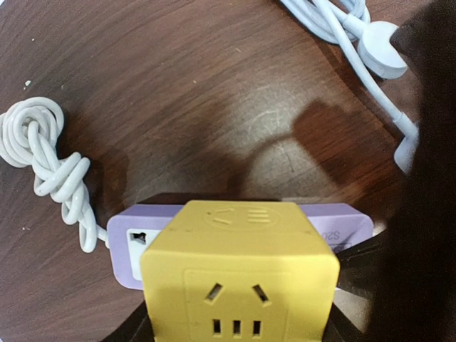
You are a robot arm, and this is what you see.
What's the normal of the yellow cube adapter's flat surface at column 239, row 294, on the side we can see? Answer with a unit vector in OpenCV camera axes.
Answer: x=-0.06, y=0.05, z=-1.00
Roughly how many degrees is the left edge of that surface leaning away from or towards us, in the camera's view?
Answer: 1 degree away.
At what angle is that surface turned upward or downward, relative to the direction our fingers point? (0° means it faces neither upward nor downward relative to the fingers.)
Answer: 20 degrees up.
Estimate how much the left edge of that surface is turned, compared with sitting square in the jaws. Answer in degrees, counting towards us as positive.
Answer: -1
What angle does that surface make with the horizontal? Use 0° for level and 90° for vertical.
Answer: 2 degrees.
